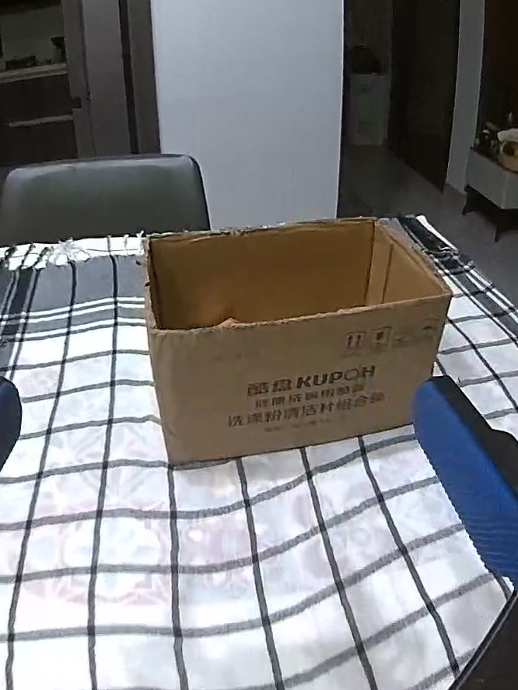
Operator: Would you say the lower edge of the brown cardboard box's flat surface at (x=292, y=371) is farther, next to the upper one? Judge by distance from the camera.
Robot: yes
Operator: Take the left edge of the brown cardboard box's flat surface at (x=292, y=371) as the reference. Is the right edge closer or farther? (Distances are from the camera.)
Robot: farther
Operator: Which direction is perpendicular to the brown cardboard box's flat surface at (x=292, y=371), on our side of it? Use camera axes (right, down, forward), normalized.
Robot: (0.20, 0.64, -0.74)
